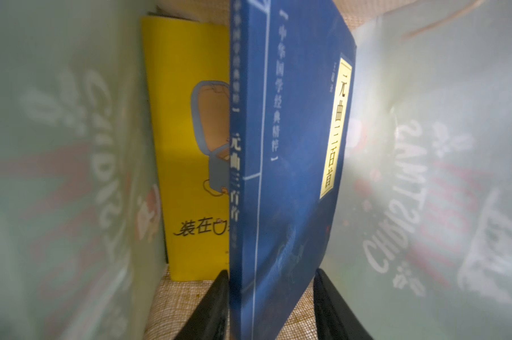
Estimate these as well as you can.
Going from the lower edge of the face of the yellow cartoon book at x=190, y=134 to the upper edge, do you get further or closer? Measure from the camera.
Closer
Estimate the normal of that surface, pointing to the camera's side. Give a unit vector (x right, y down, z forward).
x=0.07, y=0.32, z=-0.95
